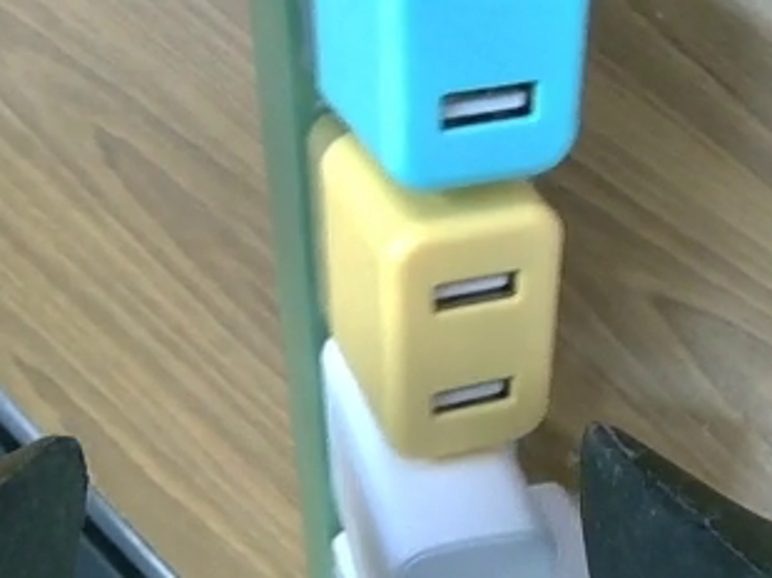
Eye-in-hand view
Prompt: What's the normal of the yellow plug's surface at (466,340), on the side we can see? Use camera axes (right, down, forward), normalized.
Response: (0.22, 0.47, -0.85)

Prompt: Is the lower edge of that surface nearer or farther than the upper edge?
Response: farther

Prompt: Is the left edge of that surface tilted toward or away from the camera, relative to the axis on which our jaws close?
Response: toward

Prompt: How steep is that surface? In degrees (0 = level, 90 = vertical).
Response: 43 degrees

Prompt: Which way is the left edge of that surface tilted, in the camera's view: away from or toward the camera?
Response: toward

